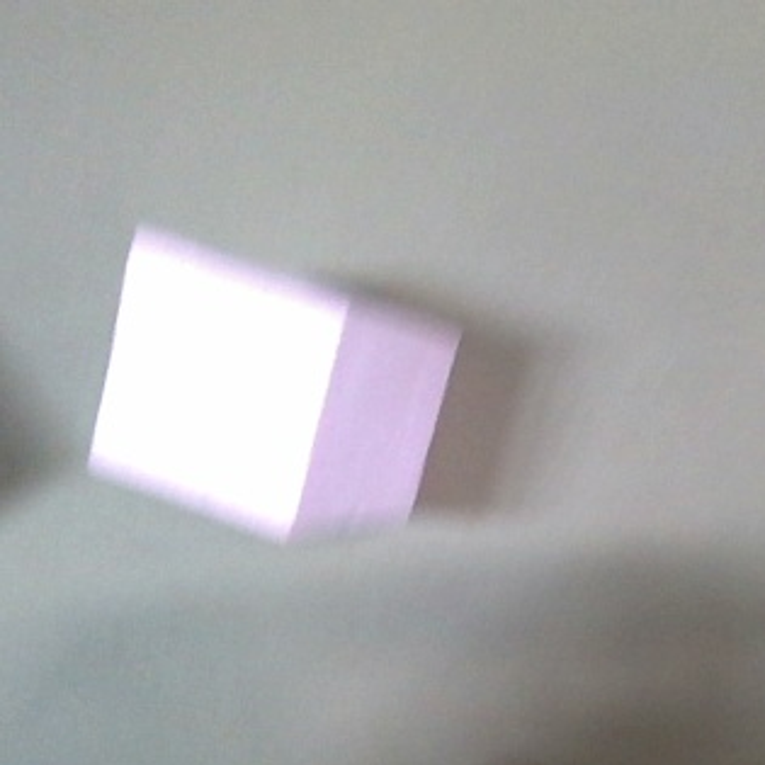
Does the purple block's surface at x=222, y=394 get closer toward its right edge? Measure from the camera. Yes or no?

yes

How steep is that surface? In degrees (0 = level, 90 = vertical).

10°

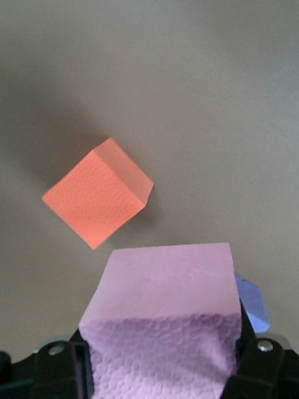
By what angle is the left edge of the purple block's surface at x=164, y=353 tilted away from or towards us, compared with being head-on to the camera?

away by 8°

